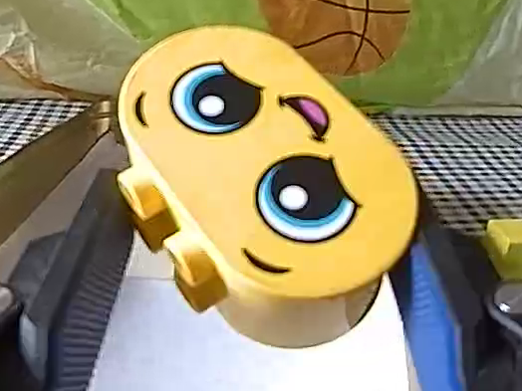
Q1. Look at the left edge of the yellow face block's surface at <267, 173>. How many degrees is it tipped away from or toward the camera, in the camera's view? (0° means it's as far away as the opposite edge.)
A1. Toward by 3°

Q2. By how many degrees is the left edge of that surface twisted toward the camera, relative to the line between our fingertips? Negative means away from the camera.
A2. 1

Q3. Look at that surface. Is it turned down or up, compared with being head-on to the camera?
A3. Up

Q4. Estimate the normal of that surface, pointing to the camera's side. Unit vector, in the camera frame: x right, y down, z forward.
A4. x=0.04, y=-0.47, z=-0.88

